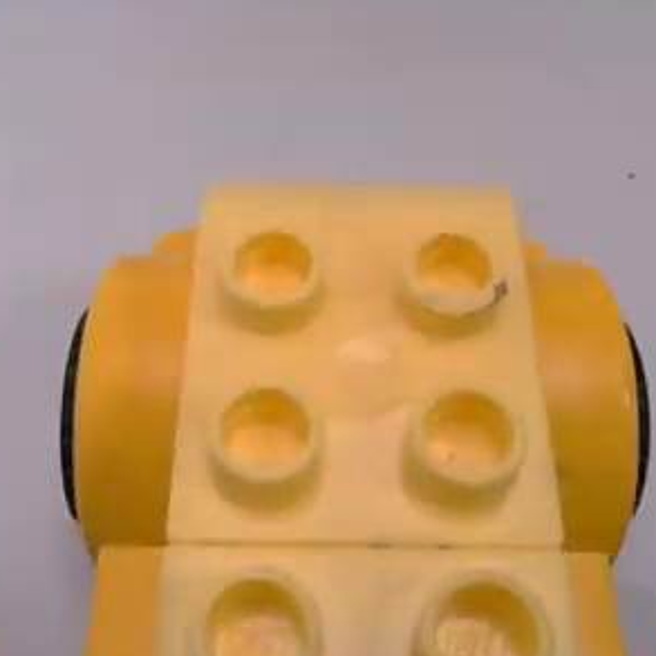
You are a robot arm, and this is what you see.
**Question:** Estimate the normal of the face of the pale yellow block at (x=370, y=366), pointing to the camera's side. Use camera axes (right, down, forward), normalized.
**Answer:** [0.03, -0.51, -0.86]

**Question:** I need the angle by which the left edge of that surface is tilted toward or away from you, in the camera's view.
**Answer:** Toward by 4°

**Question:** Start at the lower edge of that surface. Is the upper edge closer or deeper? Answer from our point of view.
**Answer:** Deeper

